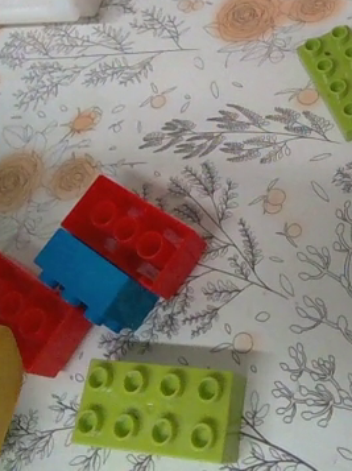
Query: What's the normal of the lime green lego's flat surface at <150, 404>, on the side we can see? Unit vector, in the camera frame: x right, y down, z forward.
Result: [-0.40, -0.33, -0.85]
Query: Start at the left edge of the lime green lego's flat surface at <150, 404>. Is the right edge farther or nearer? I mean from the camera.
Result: Nearer.
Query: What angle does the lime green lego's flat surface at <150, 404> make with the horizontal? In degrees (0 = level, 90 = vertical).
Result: 2°.
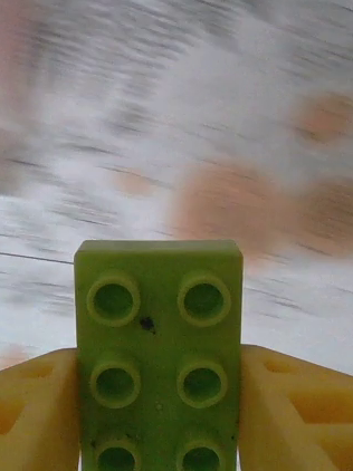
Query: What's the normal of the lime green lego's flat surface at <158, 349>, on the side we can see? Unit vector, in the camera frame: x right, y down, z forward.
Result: [0.01, 0.14, -0.99]
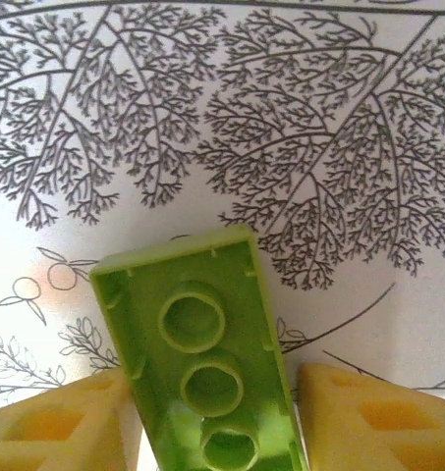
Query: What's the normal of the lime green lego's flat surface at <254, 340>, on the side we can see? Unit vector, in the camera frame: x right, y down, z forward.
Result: [-0.03, 0.31, -0.95]
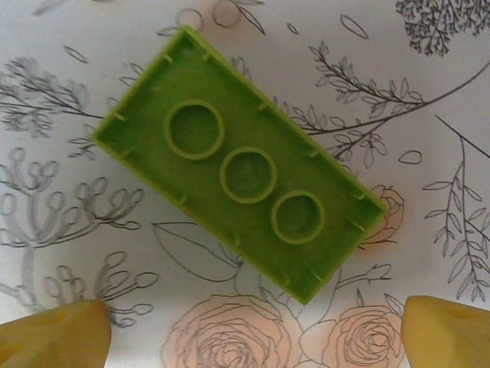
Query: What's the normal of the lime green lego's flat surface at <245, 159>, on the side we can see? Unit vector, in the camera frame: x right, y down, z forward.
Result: [0.14, 0.16, -0.98]
